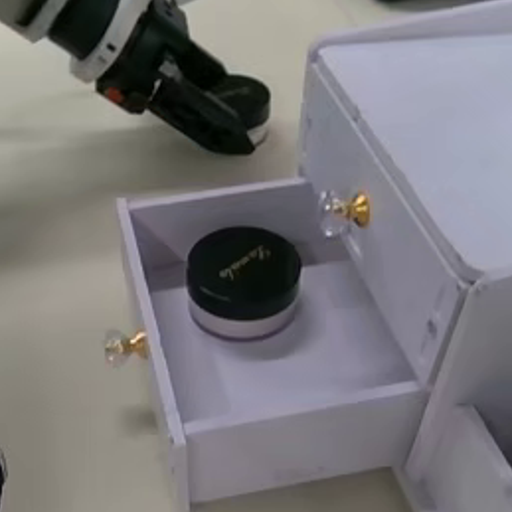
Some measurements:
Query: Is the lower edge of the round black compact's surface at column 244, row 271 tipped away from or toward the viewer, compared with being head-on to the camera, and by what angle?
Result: Toward by 43°.
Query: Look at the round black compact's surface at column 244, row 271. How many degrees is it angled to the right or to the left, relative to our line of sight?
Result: Right by 2°.
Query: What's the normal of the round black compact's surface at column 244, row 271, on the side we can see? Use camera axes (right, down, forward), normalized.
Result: (0.04, -0.70, -0.72)
